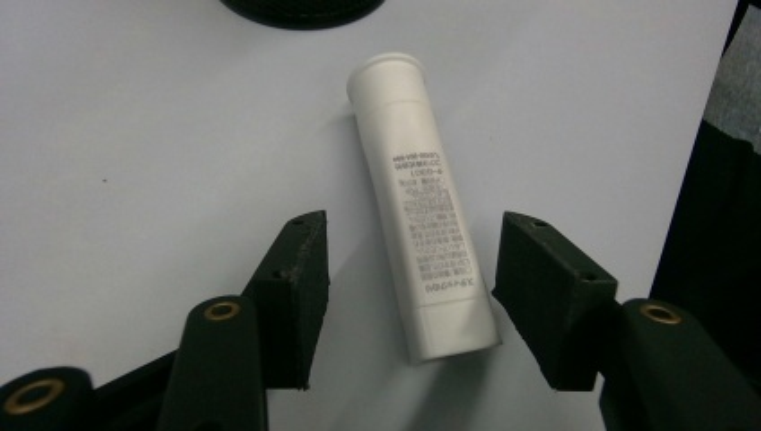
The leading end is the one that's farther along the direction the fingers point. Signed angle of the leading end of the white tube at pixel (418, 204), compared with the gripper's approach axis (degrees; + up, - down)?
47

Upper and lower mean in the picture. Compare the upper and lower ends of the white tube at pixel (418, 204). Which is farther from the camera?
upper

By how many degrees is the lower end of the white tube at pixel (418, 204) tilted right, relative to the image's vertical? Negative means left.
15

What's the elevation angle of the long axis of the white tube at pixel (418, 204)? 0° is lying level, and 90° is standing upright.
1°

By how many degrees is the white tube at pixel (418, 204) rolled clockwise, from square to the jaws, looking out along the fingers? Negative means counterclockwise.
-15

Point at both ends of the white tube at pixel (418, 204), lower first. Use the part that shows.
(457, 354) and (379, 55)

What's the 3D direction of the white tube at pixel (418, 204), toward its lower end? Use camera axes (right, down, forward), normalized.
(0.19, 0.89, -0.41)

